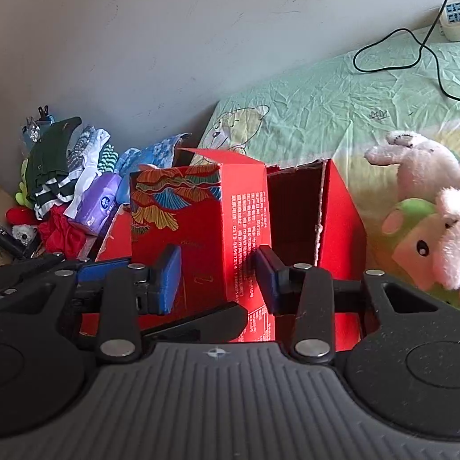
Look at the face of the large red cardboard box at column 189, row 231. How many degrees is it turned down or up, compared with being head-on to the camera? Down by 10 deg
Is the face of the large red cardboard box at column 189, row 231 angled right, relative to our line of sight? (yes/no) No
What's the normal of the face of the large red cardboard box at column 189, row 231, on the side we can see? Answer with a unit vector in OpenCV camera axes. x=-0.56, y=0.13, z=-0.82
